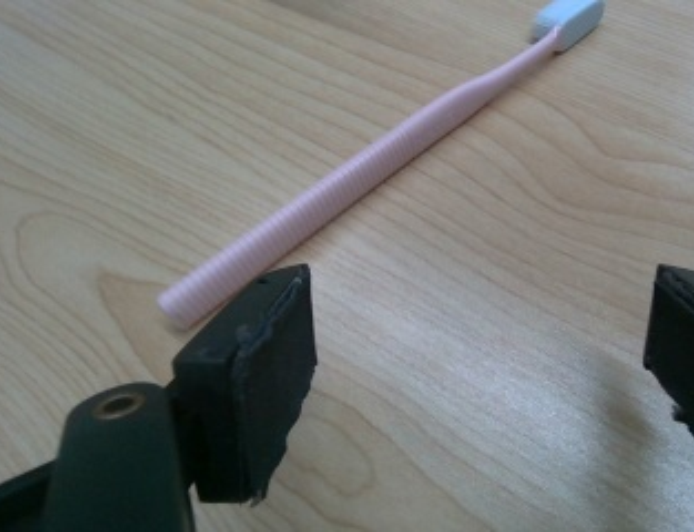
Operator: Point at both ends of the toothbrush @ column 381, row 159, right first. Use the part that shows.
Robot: column 602, row 1 and column 167, row 314
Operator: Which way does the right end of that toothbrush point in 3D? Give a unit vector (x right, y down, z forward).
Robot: (0.77, -0.62, 0.17)
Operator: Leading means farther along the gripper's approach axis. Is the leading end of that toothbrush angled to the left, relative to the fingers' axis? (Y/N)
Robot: N
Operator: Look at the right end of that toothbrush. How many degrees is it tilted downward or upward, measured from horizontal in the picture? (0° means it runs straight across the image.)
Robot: 36 degrees upward
